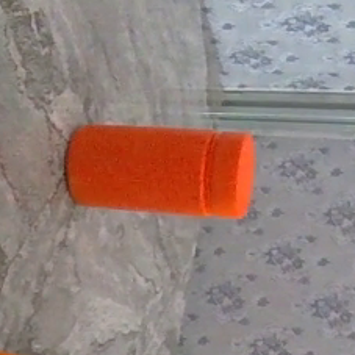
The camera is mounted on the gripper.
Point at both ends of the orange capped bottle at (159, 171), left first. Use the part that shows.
(64, 165) and (254, 178)

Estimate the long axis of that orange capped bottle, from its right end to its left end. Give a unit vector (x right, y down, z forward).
x=-0.95, y=-0.07, z=0.32

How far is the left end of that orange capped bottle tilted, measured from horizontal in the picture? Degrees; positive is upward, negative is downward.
4

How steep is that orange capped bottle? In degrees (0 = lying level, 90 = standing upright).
88°.

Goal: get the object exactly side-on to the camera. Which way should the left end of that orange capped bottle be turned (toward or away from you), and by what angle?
Turn it 21° toward me.

